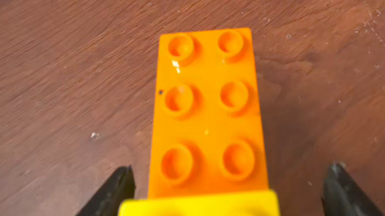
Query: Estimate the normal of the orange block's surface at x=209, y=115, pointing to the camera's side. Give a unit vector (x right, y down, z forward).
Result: [-0.18, -0.31, -0.94]
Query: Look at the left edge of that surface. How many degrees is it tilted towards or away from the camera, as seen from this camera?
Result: 8° away
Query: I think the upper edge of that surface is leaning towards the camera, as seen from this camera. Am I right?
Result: no
